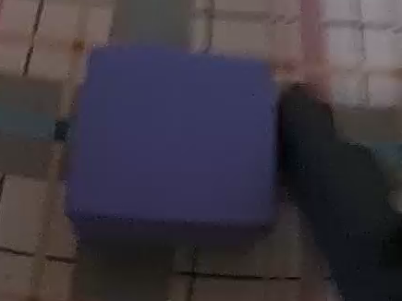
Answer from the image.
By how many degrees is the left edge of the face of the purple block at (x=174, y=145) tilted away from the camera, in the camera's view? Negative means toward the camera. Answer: -5
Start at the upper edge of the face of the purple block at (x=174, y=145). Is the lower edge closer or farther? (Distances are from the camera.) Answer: Closer
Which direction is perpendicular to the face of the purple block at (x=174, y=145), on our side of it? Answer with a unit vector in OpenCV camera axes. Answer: (0.12, -0.30, -0.95)
